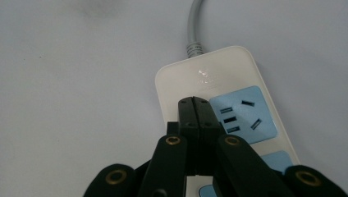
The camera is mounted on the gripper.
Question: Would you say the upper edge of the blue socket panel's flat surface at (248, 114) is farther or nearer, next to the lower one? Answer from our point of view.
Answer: farther

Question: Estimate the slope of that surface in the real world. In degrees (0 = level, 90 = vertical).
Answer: 1 degree

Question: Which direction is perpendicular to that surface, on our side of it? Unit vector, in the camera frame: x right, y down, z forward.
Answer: x=-0.13, y=-0.28, z=-0.95

